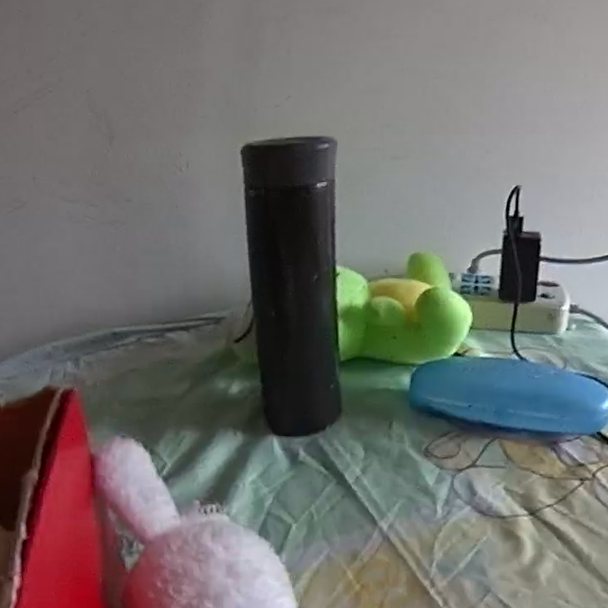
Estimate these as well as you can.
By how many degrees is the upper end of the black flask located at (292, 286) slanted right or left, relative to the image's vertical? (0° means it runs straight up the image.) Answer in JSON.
{"direction": "none", "degrees": 0}

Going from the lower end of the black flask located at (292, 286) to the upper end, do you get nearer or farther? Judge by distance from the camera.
nearer

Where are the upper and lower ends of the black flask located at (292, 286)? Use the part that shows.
(296, 137) and (296, 436)

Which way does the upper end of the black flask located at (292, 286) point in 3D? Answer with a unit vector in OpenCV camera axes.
[-0.02, -0.95, -0.31]

